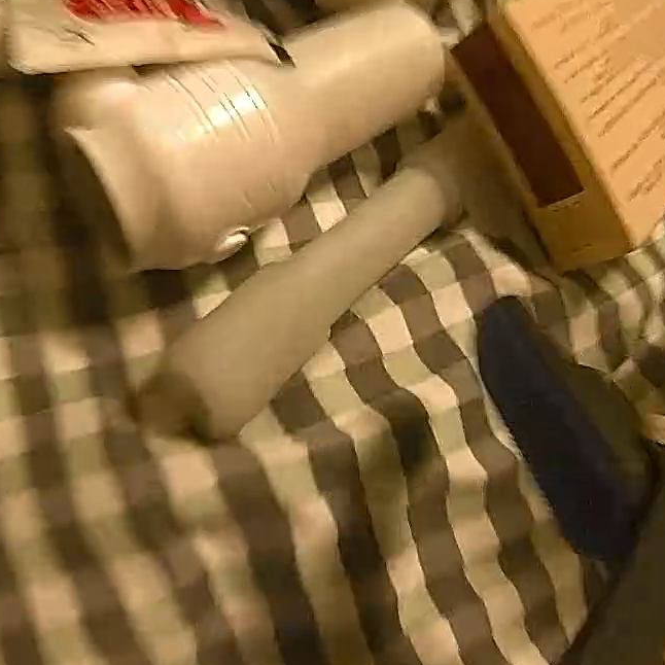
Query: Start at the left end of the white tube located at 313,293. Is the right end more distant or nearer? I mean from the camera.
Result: more distant
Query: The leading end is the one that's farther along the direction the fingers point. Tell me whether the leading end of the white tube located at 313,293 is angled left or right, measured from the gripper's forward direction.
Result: right
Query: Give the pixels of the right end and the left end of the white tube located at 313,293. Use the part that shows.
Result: 465,148 and 151,428
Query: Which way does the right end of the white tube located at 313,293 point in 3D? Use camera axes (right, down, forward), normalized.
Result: [0.65, -0.62, 0.44]
